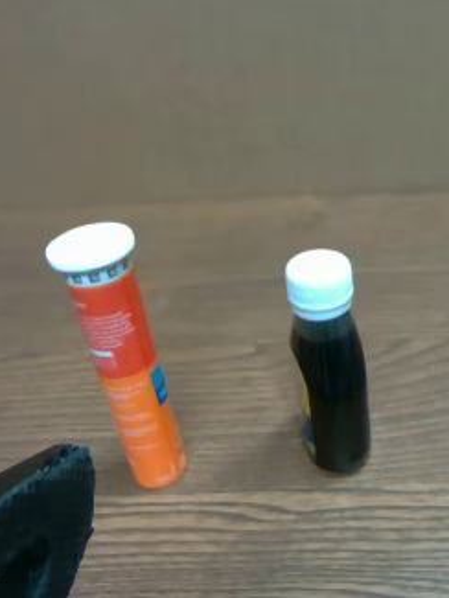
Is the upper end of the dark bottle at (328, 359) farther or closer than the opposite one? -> closer
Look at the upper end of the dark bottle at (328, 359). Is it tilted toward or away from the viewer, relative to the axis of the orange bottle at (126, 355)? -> away from the viewer
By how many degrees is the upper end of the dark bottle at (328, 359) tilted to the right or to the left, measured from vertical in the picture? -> to the left by 7 deg
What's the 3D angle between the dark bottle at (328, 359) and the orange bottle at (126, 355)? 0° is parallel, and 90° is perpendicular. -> 9 deg
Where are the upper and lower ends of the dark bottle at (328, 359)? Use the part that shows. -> (316, 250) and (342, 473)
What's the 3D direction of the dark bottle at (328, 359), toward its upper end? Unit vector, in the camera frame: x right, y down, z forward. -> [-0.17, -0.89, -0.42]
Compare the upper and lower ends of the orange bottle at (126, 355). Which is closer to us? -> the upper end
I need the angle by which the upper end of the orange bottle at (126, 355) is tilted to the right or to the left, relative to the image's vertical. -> to the left by 17 deg
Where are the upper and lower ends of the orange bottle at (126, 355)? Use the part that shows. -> (86, 225) and (167, 484)
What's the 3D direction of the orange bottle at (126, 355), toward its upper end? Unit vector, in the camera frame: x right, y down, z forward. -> [-0.15, -0.82, -0.55]
